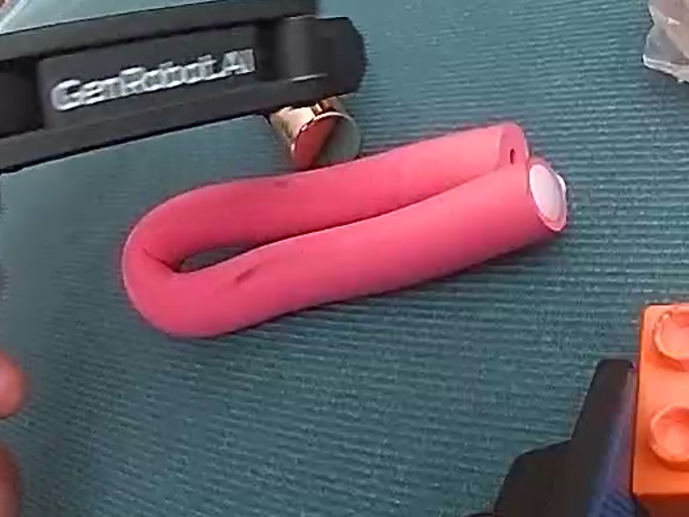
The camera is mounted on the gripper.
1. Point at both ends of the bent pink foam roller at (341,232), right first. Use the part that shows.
(562,173) and (125,294)
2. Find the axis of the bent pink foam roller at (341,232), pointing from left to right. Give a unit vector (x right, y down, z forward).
[0.83, -0.21, -0.51]
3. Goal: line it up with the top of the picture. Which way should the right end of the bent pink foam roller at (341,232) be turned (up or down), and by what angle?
Turn it down by 15°.
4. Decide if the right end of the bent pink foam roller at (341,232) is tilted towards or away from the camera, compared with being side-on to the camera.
Towards the camera.
